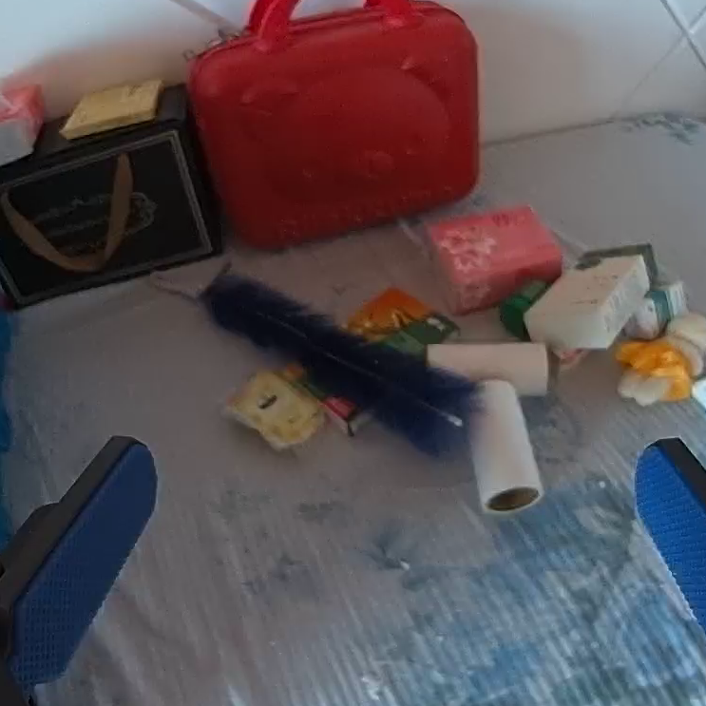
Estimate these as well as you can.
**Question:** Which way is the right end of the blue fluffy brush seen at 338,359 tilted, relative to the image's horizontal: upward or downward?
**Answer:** Down

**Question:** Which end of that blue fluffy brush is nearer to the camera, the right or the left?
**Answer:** Right

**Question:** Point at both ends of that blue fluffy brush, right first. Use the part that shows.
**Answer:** 470,432 and 209,281

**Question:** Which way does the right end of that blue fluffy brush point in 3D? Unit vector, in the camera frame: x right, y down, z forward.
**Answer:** [0.72, 0.40, -0.57]

